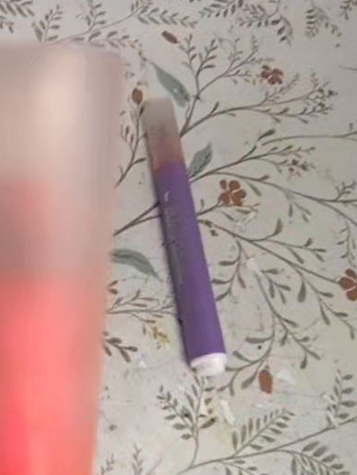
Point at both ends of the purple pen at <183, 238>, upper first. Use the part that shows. <154, 98> and <211, 376>
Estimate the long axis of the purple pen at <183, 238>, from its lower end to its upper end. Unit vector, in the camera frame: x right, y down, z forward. (-0.19, -0.87, 0.46)
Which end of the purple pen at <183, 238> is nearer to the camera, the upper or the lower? lower
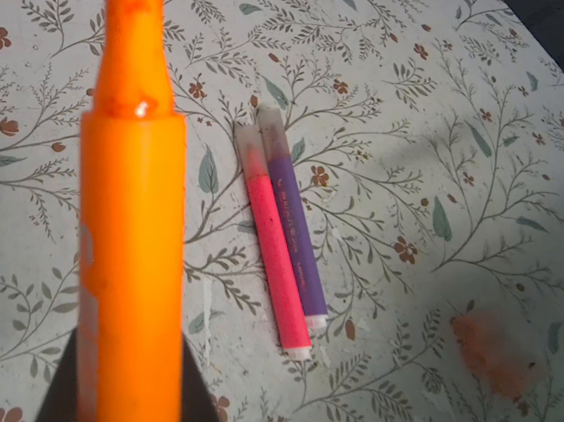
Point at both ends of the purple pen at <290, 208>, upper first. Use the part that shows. <264, 103> and <320, 329>
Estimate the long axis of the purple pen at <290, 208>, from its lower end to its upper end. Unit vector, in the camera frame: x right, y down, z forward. (-0.19, -0.95, 0.26)
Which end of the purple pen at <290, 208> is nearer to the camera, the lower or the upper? lower
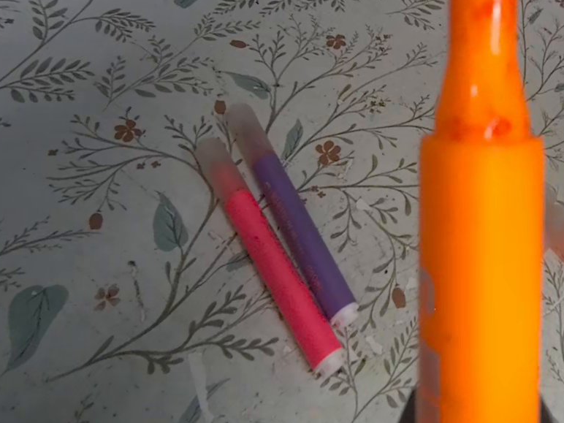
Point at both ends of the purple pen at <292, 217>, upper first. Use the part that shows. <234, 106> and <349, 326>
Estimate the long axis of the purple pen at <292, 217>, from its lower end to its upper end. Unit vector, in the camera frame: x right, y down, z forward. (-0.43, -0.80, 0.43)
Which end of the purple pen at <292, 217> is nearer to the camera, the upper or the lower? lower
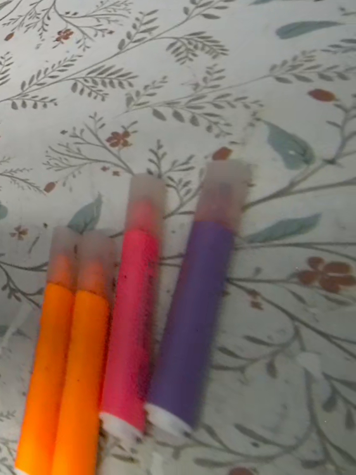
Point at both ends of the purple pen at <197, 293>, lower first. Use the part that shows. <166, 433> and <227, 159>
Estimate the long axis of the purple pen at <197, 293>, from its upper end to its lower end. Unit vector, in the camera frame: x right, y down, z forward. (-0.24, 0.87, -0.44)
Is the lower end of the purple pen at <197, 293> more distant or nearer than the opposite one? nearer
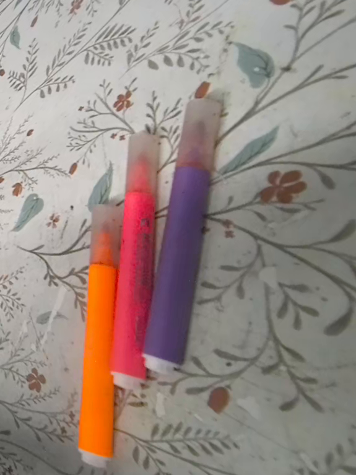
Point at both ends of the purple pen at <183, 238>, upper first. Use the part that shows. <204, 98> and <161, 376>
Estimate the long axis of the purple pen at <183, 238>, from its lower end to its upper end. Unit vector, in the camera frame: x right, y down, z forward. (0.16, -0.96, 0.23)
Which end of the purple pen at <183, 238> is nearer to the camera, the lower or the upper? lower
